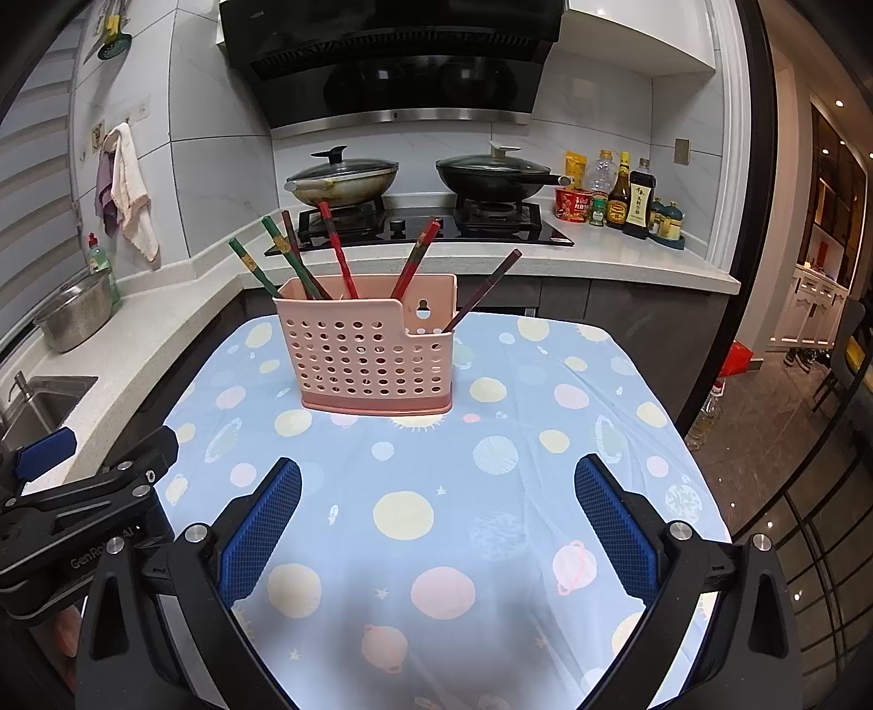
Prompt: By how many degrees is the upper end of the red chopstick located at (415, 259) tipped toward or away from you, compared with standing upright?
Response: toward by 6°

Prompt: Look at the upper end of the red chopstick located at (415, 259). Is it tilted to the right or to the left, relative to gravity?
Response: right

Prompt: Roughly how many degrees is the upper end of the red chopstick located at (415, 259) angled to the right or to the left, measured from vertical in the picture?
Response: right by 28°

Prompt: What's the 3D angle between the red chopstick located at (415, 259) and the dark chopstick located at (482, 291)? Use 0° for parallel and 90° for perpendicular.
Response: 19°

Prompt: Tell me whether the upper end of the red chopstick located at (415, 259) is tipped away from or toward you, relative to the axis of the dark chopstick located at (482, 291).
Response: away

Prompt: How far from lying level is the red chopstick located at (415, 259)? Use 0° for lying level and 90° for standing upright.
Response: 62°

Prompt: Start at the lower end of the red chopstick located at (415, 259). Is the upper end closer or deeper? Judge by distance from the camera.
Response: closer

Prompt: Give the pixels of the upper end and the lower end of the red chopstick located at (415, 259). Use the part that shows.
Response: (436, 219) and (394, 299)

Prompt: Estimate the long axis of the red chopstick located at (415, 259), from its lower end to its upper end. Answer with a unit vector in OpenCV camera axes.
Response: (0.46, -0.70, -0.55)

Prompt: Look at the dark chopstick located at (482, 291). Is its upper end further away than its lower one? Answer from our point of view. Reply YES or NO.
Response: NO

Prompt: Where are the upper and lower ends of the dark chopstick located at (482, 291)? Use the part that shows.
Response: (519, 250) and (444, 333)

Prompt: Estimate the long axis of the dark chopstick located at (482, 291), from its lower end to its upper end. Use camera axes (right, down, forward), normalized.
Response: (0.43, -0.46, -0.78)

